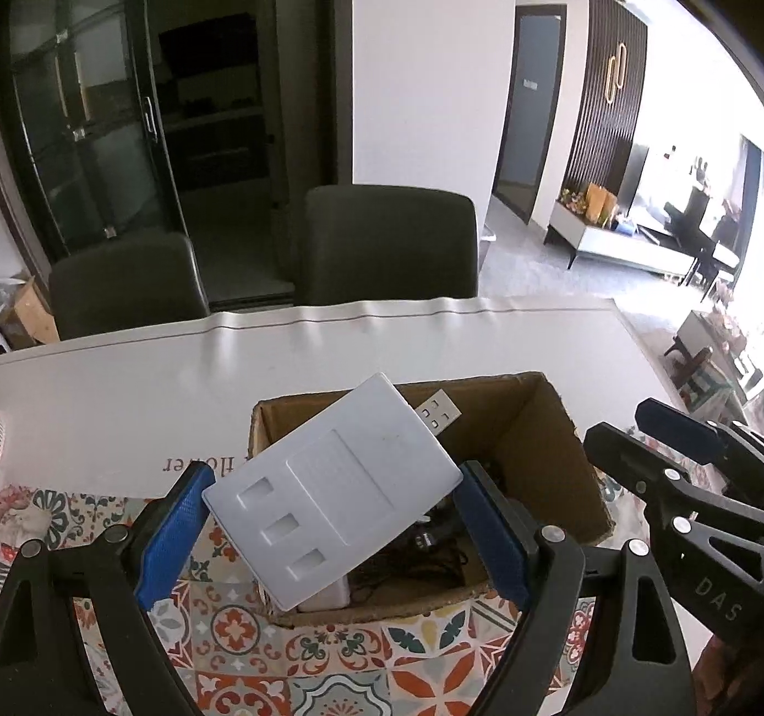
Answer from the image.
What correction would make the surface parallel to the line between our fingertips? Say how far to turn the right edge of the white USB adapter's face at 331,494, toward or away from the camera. 0°.
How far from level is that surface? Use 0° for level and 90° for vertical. 17°.
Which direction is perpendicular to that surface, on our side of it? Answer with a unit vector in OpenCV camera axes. (0.15, -0.41, -0.90)
